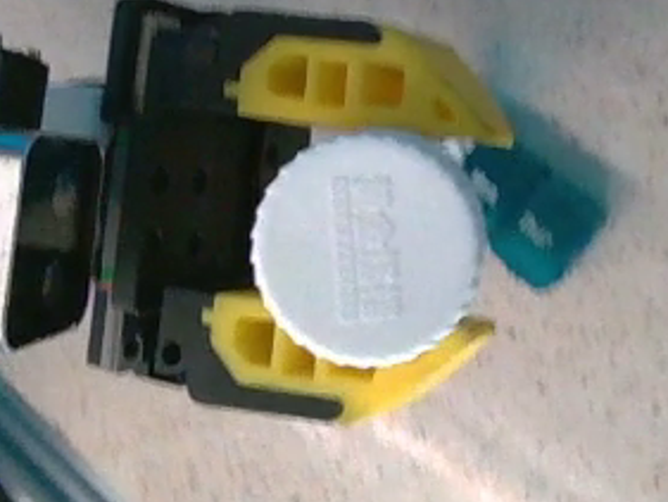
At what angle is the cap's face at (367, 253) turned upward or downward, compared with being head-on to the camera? 6° downward
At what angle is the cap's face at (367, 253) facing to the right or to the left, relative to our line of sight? 7° to the left
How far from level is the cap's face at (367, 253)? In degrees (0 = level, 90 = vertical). 23°
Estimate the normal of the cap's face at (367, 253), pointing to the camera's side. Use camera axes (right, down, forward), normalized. x=-0.15, y=0.10, z=-0.98
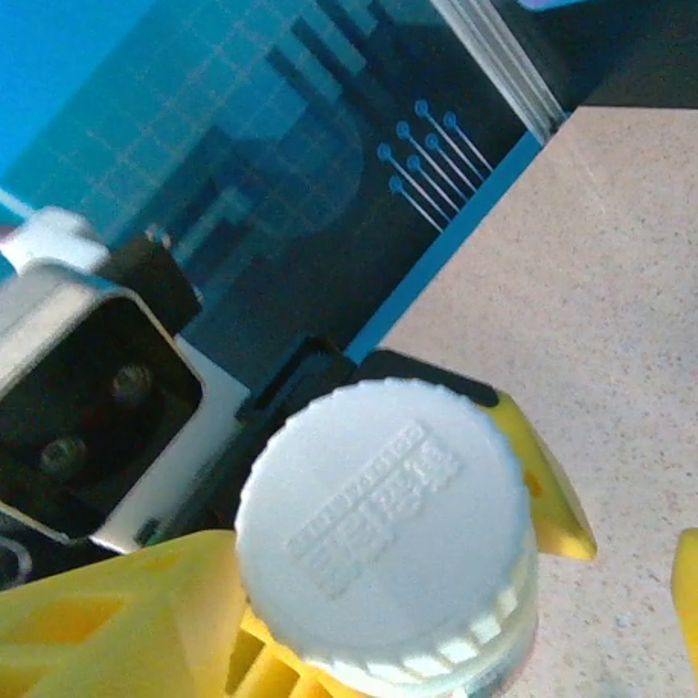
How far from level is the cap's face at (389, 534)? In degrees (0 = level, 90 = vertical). 36°
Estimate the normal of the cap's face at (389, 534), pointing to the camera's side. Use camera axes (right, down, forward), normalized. x=-0.23, y=-0.49, z=-0.84
